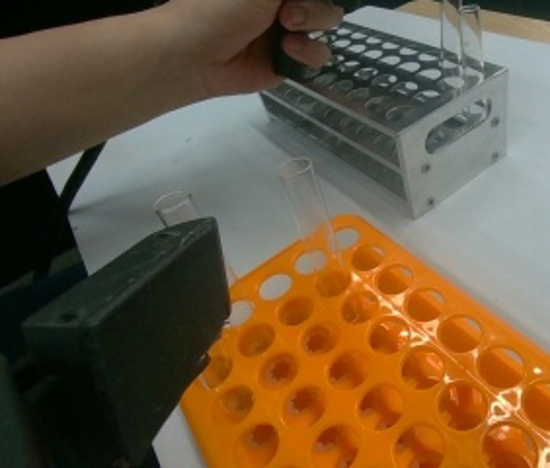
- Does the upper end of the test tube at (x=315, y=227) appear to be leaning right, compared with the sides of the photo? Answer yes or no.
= No.
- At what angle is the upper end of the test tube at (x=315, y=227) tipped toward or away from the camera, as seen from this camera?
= 43 degrees toward.
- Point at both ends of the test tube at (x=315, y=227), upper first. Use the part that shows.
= (x=294, y=158) and (x=335, y=295)
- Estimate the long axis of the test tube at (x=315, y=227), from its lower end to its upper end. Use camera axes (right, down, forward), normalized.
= [-0.27, -0.71, -0.66]
